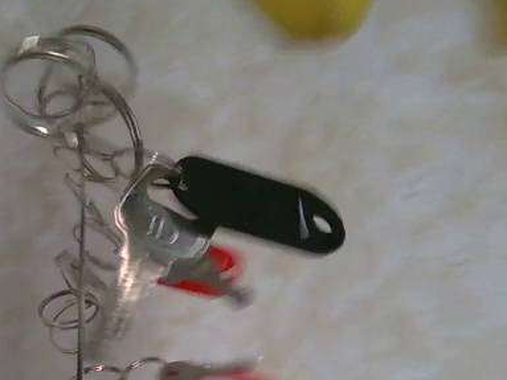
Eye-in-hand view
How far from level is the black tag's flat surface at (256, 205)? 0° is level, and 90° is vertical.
38°
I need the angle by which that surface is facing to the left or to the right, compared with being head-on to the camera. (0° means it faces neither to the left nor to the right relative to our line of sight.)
28° right
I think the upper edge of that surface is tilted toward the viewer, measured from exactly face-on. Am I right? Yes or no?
no
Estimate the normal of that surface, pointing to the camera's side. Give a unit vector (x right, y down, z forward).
[0.43, -0.40, -0.81]
